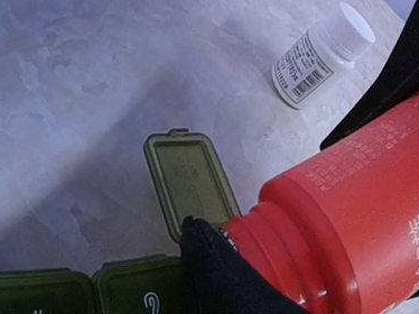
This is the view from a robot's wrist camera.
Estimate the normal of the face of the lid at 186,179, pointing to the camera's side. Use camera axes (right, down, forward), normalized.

[0.55, -0.47, -0.69]

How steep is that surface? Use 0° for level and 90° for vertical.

3°.

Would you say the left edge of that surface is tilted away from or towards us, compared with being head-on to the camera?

Towards.

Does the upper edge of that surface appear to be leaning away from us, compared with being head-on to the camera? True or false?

True.

